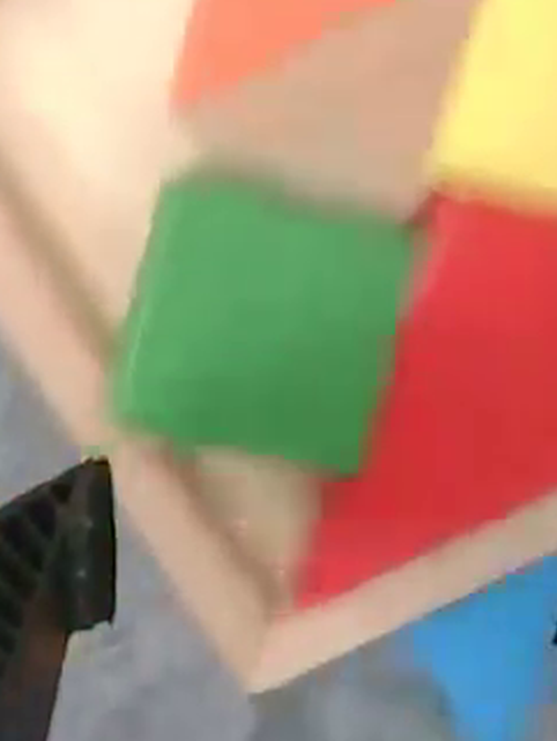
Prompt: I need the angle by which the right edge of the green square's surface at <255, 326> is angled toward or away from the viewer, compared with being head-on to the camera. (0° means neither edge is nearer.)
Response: Away from the viewer by 9°

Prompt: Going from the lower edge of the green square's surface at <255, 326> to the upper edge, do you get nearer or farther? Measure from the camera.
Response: Nearer

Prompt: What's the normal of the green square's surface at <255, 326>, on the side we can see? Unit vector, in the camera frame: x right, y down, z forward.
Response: [0.18, 0.22, -0.96]

